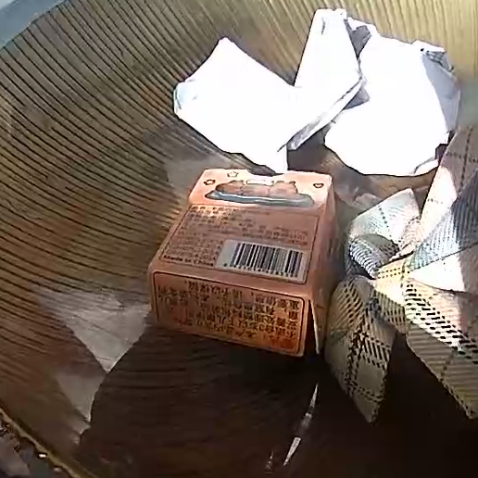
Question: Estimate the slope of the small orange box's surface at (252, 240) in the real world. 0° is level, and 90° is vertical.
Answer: 8 deg.

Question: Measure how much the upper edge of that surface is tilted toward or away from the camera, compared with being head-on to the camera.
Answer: 55 deg away.

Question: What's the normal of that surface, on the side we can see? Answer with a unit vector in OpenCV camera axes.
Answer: [-0.06, -0.82, -0.57]

